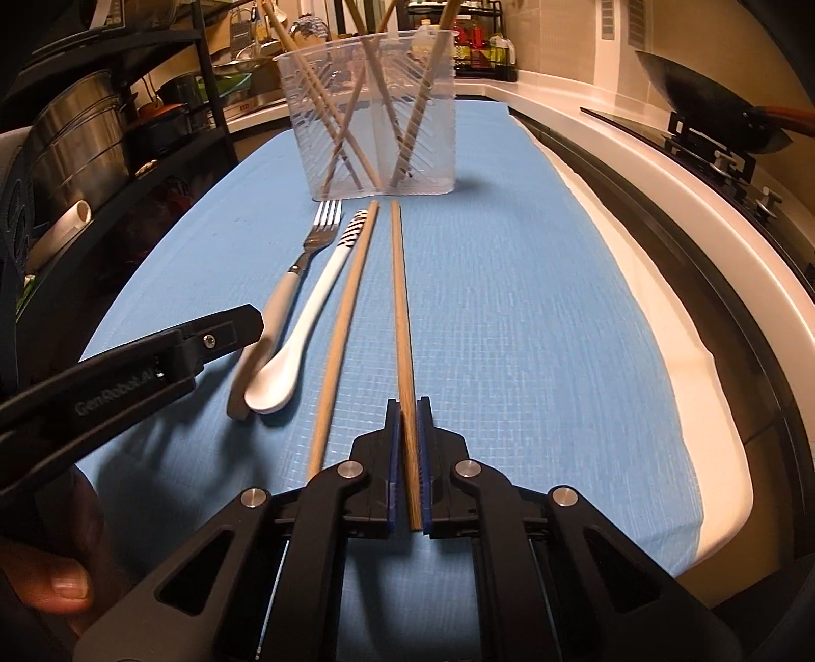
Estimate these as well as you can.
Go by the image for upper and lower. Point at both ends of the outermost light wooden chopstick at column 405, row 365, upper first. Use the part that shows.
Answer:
column 395, row 199 and column 415, row 530
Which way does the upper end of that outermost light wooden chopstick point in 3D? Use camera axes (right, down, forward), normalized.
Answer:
(-0.06, -0.74, 0.66)
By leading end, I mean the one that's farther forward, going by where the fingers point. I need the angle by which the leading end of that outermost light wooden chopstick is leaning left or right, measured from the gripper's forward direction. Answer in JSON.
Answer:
{"direction": "left", "degrees": 4}
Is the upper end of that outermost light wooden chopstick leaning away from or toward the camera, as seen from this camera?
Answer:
away
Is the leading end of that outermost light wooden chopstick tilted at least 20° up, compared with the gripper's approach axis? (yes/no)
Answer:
yes
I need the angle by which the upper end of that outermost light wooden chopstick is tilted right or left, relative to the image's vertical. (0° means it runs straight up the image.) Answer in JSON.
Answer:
{"direction": "left", "degrees": 4}
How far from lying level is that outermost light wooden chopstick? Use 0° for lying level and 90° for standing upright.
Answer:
1°
